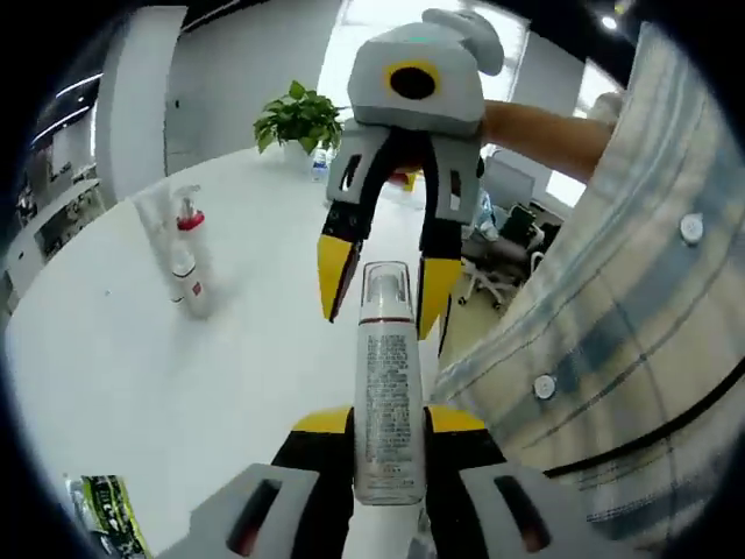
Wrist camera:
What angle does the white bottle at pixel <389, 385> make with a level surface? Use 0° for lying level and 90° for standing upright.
10°
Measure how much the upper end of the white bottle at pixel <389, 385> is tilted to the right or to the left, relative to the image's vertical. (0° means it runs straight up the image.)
to the right by 1°
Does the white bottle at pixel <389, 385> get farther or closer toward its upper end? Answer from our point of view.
farther
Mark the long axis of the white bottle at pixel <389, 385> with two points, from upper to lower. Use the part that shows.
<390, 262> and <386, 505>
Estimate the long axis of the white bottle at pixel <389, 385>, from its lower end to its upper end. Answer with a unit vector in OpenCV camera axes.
(0.06, -0.74, 0.67)
